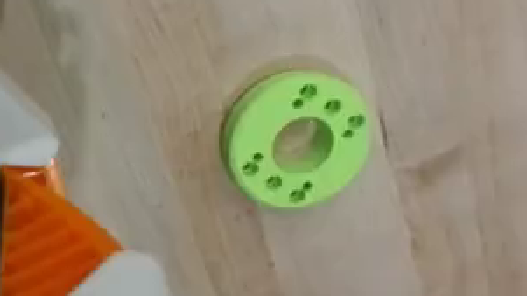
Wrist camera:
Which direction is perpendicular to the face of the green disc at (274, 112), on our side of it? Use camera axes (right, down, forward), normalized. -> x=0.40, y=0.32, z=-0.86
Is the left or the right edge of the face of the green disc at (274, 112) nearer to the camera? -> The left edge.
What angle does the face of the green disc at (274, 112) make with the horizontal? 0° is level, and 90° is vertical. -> 0°.
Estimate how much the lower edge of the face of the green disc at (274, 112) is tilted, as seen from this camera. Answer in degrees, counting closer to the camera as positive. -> -17
